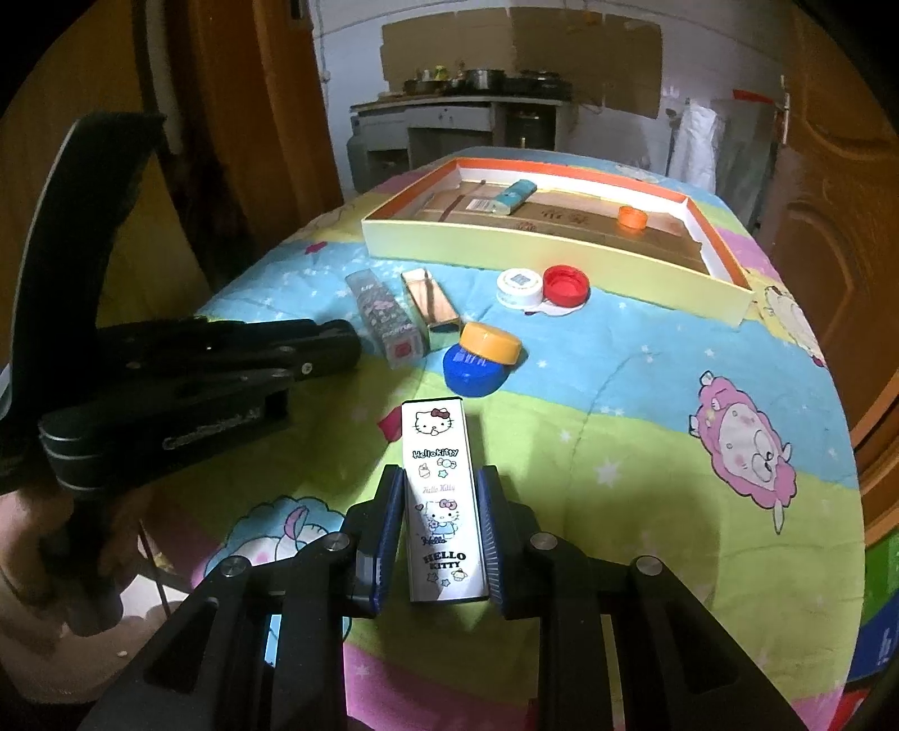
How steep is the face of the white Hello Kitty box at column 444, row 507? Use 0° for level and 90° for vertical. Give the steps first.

Normal (right, down, forward): x=-0.03, y=-0.68, z=-0.73
Up: x=-0.06, y=-0.69, z=-0.72
Result: 2 deg

